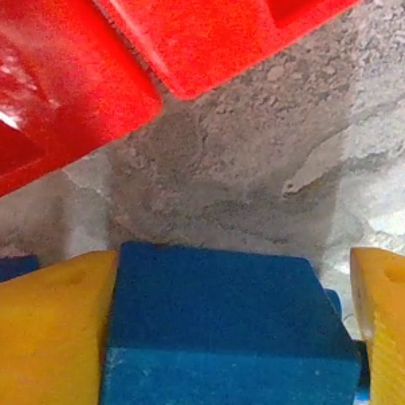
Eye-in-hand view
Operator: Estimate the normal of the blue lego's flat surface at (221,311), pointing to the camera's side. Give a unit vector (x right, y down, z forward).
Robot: [0.10, -0.92, -0.37]
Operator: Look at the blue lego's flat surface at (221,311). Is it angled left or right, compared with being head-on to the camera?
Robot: right
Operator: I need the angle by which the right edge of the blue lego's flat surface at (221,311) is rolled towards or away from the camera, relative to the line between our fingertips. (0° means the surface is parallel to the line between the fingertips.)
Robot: away from the camera by 7°
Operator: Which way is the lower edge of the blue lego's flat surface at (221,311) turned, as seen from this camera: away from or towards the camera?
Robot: towards the camera
